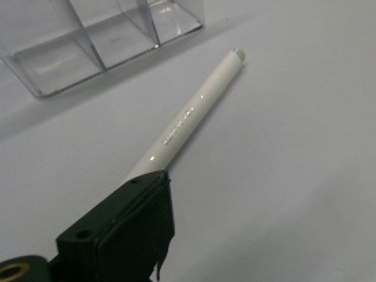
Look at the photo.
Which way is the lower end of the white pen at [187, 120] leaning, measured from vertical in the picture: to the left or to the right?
Left
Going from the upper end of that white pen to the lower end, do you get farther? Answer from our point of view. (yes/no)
No
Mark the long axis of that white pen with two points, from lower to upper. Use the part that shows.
[129, 190] and [244, 52]
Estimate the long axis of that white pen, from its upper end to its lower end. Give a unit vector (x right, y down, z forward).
x=-0.55, y=0.71, z=-0.43
